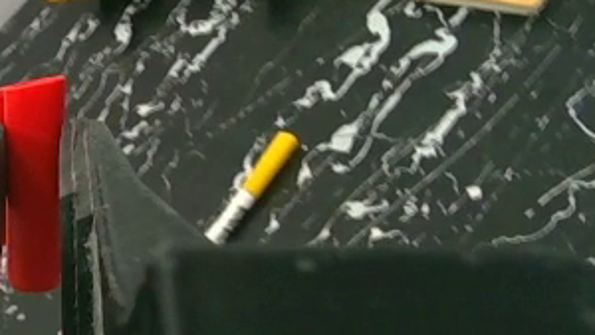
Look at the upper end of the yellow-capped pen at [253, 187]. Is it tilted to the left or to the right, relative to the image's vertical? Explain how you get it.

Ends: upper [293, 133]; lower [212, 242]
Result: Right.

